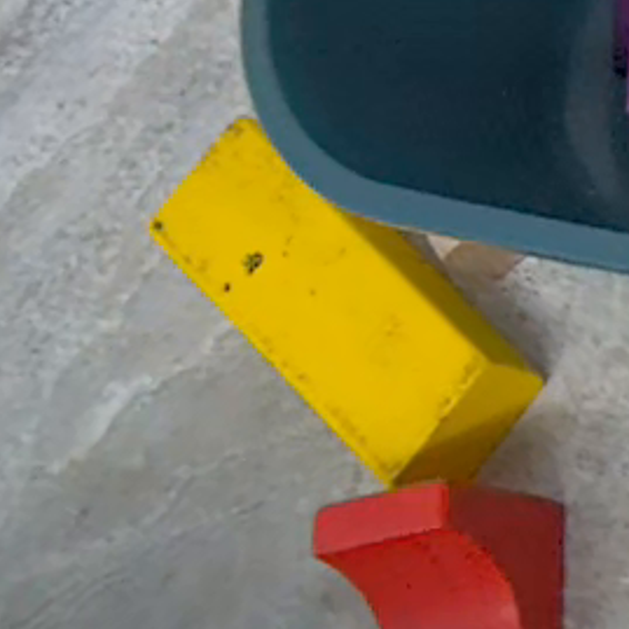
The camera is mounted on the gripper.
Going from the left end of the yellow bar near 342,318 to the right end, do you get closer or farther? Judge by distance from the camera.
Closer

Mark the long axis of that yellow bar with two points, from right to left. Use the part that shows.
493,459 and 177,163

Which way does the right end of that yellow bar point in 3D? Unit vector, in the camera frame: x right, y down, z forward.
x=0.47, y=0.54, z=-0.70

